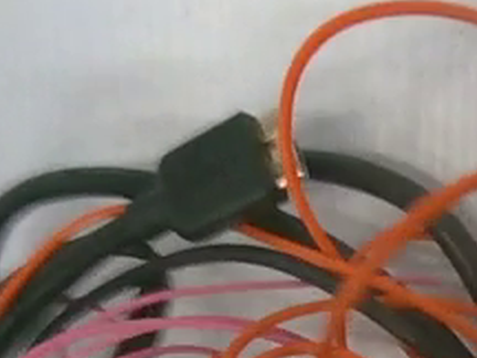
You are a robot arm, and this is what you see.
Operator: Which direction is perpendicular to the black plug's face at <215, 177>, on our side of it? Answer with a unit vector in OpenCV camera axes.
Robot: x=-0.47, y=-0.19, z=-0.86
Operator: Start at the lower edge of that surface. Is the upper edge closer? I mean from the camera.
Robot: No.
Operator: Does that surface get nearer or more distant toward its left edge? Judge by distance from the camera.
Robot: More distant.
